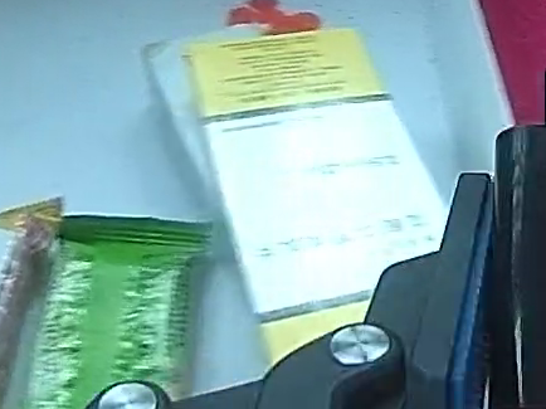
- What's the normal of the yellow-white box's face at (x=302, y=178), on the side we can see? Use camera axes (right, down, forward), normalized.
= x=0.00, y=-0.65, z=-0.76
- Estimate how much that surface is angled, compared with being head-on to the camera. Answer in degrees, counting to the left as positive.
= -2
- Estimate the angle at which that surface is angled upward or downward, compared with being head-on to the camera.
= 42 degrees up
